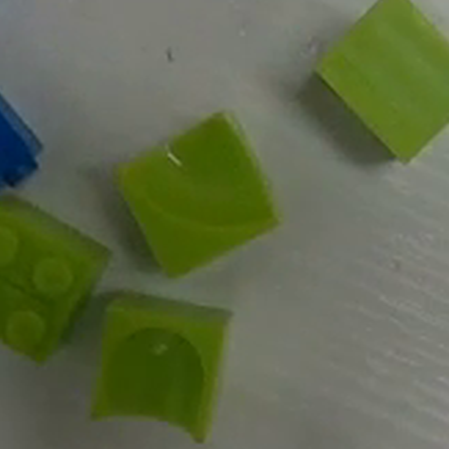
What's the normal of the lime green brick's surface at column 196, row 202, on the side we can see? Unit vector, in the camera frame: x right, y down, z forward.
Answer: [0.03, -0.18, -0.98]
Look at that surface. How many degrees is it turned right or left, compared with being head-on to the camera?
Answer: 0°
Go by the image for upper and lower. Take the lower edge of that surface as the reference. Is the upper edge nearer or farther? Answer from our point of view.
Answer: Farther
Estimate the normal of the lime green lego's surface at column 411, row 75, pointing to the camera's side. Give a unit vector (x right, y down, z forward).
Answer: [-0.09, 0.07, -0.99]
